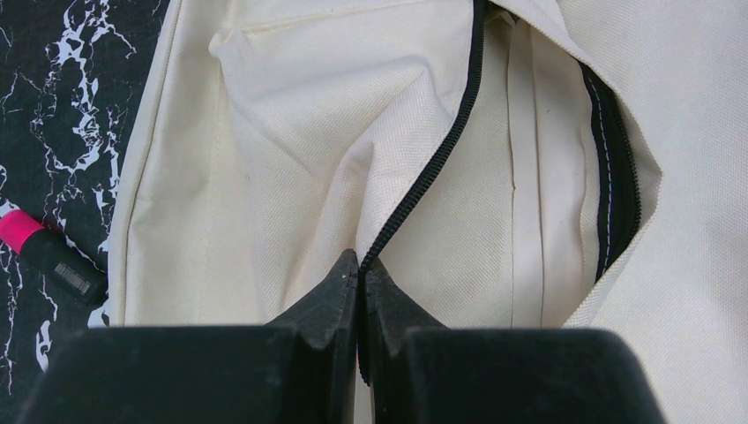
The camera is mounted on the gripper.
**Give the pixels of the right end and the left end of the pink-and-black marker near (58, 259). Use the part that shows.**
(105, 299) and (4, 215)

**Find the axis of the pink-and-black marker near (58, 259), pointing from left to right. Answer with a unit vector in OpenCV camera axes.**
x=0.83, y=0.54, z=-0.17

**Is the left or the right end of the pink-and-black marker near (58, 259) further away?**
left

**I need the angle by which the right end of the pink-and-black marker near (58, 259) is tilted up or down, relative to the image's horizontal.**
40° down

